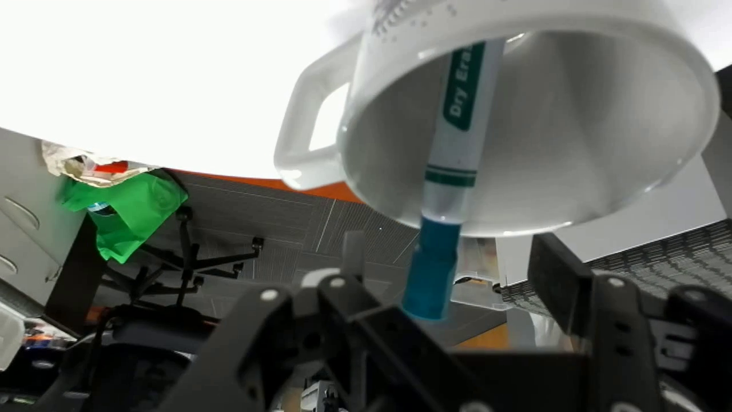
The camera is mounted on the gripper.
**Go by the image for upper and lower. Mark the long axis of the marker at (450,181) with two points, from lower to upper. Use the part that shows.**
(421,317) and (482,36)

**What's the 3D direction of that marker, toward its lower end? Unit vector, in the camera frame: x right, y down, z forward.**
x=-0.16, y=0.96, z=0.24

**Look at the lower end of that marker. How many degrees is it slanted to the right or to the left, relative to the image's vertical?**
Left by 12°

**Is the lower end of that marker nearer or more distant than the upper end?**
More distant

